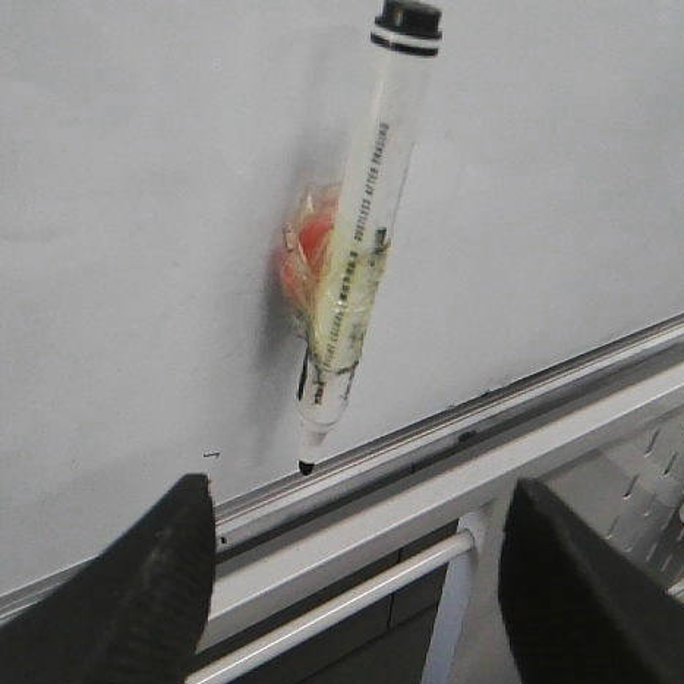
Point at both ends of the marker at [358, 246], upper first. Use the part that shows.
[420, 2] and [301, 472]
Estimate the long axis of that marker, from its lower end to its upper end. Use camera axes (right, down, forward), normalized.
x=0.21, y=-0.83, z=-0.52
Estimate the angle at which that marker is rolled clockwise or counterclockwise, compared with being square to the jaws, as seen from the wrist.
clockwise by 11 degrees
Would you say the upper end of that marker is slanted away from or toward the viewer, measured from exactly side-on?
toward the viewer
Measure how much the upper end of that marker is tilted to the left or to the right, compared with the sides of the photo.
to the right by 14 degrees
